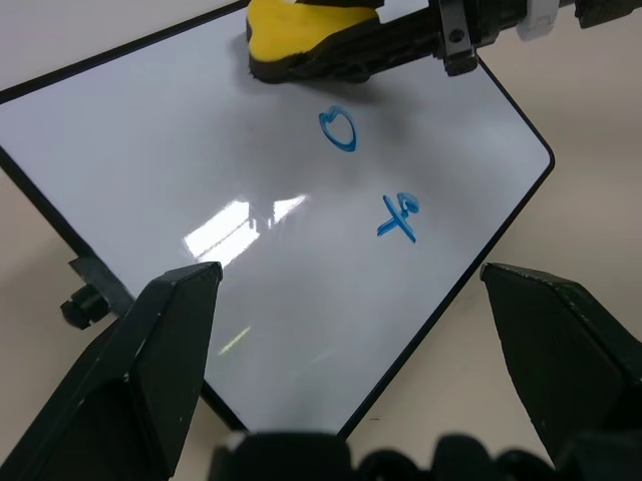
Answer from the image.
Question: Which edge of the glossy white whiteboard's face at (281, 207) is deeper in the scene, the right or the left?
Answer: Right

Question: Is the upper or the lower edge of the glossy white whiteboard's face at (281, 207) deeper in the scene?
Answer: Upper

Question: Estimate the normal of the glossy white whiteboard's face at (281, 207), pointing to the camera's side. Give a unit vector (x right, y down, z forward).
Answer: x=0.45, y=-0.26, z=-0.85

